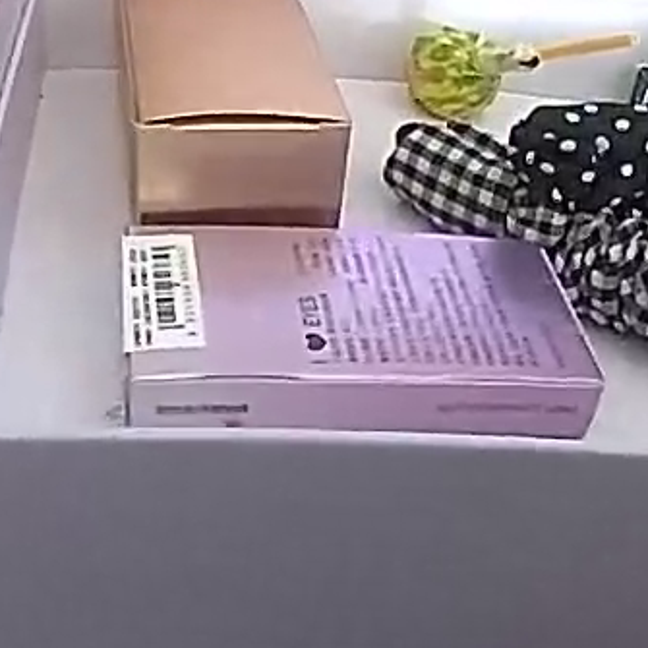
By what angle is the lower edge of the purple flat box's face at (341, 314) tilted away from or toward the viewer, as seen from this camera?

53 deg toward

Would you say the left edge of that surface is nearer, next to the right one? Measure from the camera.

yes

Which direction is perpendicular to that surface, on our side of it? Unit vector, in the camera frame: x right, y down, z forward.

(0.12, -0.78, -0.61)

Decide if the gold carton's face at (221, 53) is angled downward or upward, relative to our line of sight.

up

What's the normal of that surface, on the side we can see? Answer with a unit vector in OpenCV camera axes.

(0.12, -0.79, -0.60)

